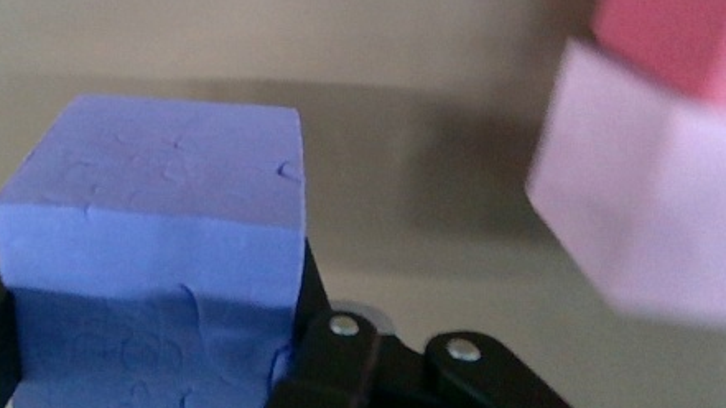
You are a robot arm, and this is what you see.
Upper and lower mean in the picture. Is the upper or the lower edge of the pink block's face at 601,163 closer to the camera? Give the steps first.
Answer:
Normal (right, down, forward): (-0.97, -0.11, -0.20)
Result: Lower.
